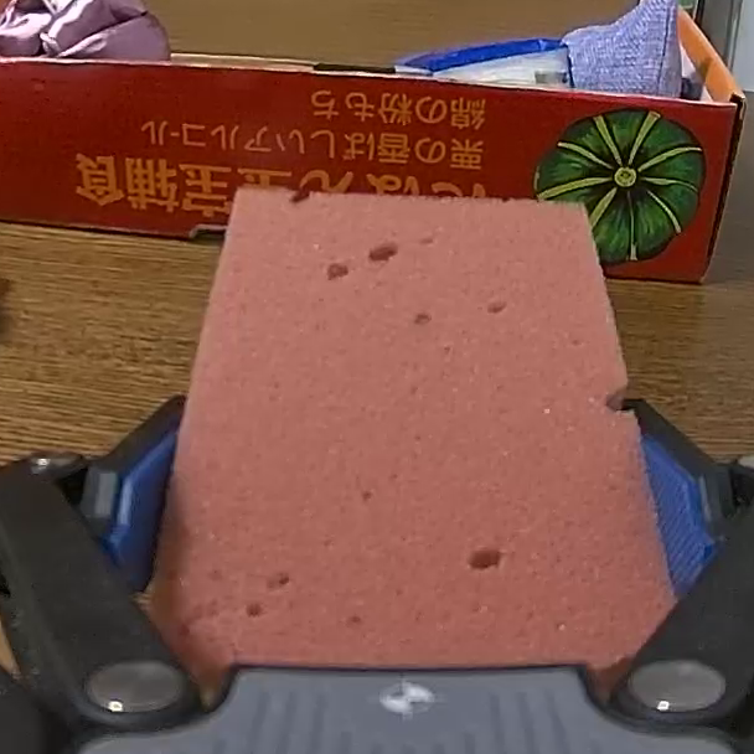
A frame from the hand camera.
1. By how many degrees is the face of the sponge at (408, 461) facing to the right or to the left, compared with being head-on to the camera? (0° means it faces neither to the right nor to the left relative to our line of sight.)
4 degrees right
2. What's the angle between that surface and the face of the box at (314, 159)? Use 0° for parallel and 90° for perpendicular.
81 degrees
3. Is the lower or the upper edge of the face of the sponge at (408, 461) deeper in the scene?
upper
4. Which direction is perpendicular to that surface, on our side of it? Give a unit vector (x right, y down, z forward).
x=0.04, y=-0.68, z=-0.73
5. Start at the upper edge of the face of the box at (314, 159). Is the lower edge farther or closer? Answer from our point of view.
farther
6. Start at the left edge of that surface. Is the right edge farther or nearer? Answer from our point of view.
nearer
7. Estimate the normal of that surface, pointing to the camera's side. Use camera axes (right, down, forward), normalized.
x=-0.14, y=0.61, z=-0.78
